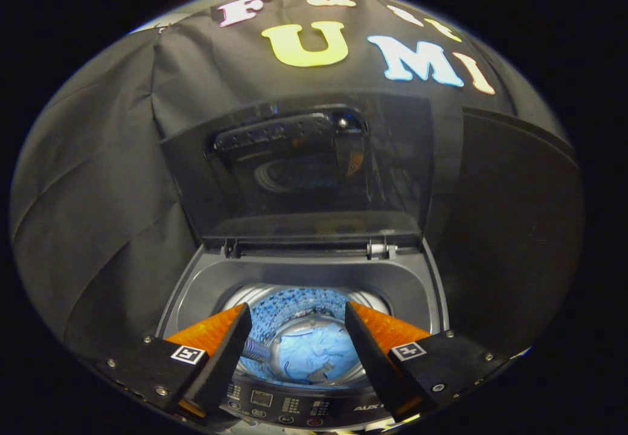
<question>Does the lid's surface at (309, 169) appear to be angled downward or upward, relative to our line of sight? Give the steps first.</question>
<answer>Normal (right, down, forward): [-0.11, 0.52, -0.85]
Result: down</answer>
